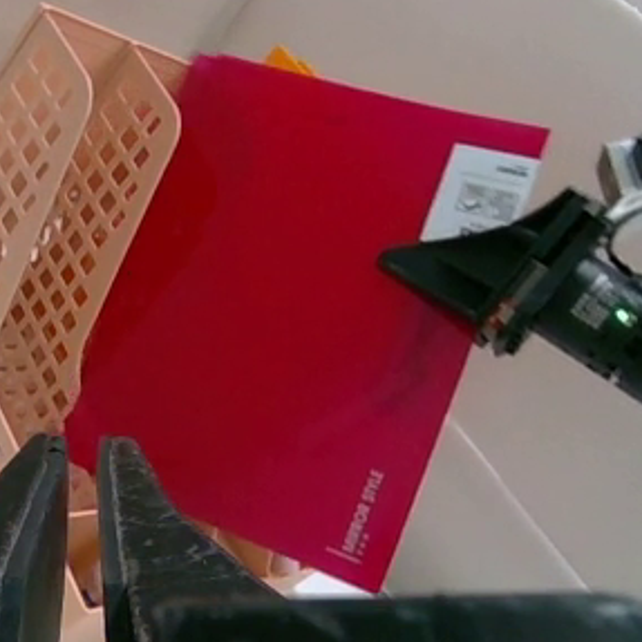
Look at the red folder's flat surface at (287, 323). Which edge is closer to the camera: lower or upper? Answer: Lower
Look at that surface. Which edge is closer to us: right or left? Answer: Right
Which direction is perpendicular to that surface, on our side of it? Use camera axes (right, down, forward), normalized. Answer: x=-0.14, y=-0.19, z=-0.97
